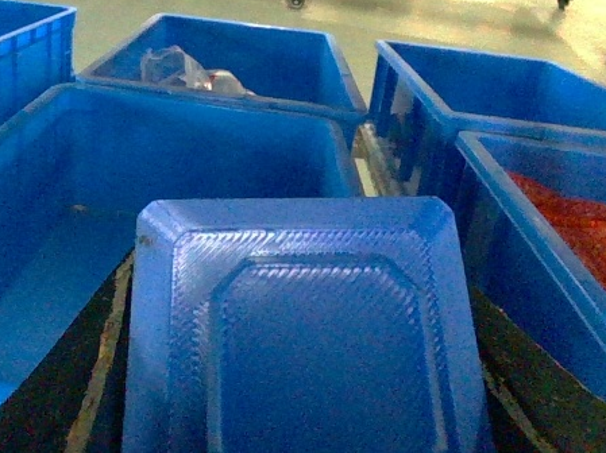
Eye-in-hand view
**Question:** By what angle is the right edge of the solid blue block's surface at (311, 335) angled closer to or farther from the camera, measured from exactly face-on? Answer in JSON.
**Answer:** {"direction": "farther", "degrees": 11}

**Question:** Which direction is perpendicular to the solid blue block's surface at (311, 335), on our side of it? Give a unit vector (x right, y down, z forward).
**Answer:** x=0.18, y=-0.07, z=-0.98

